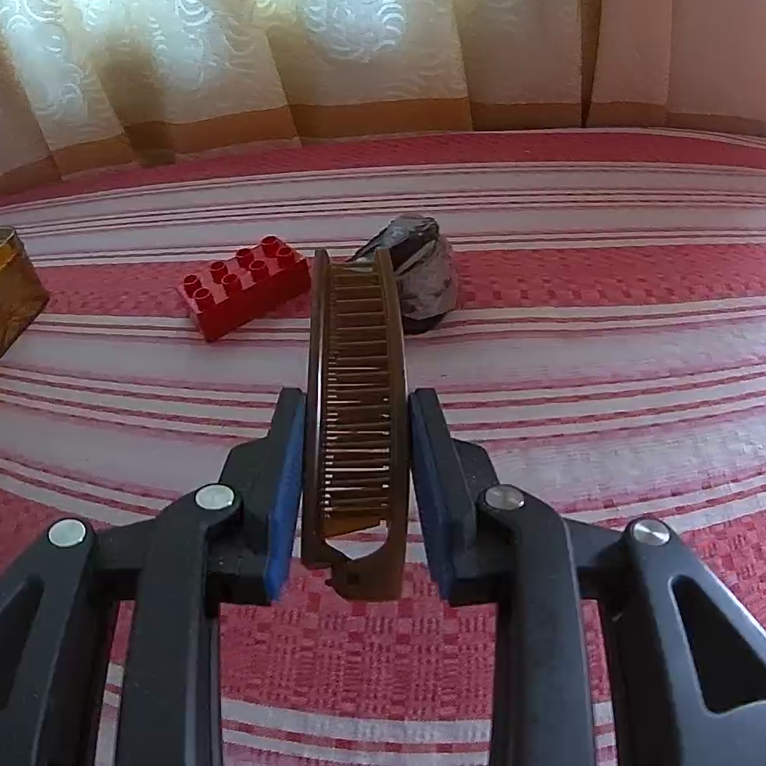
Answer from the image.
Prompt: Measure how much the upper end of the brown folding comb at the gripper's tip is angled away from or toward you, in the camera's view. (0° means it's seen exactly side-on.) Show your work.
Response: Ends: upper (357,249); lower (352,600)
Axis, lower to upper (right, down, forward): [-0.02, -0.87, 0.50]
Result: Away by 28 degrees

